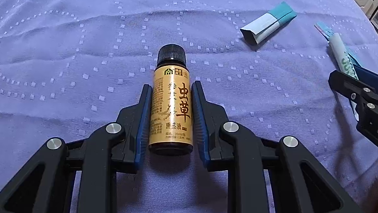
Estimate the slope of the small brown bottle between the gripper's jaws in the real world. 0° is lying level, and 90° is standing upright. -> 5 deg
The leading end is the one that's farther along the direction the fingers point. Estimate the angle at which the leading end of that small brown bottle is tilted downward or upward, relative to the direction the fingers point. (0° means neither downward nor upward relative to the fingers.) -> 29 deg up
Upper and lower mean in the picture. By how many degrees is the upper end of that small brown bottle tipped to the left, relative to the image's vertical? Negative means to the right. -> -2
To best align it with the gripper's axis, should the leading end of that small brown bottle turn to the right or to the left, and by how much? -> turn it 2 deg left
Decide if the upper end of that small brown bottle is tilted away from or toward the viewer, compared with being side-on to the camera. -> away
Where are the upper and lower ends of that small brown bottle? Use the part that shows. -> (173, 44) and (170, 155)
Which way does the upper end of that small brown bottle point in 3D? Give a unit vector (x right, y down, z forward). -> [-0.03, -0.89, 0.45]
